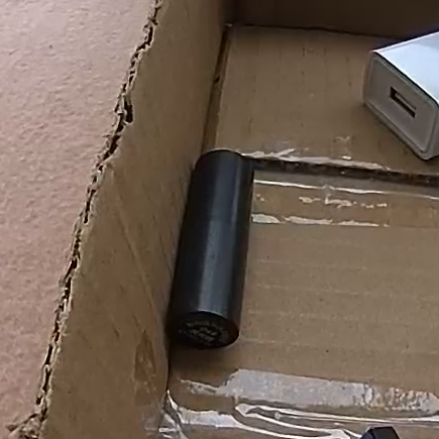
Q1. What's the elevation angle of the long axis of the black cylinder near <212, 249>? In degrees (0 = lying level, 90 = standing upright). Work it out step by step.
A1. Ends: upper <224, 149>; lower <200, 350>
Axis, lower to upper (right, down, forward): [0.09, -0.76, 0.64]
Up: [-0.03, -0.65, -0.76]
Result: 0°.

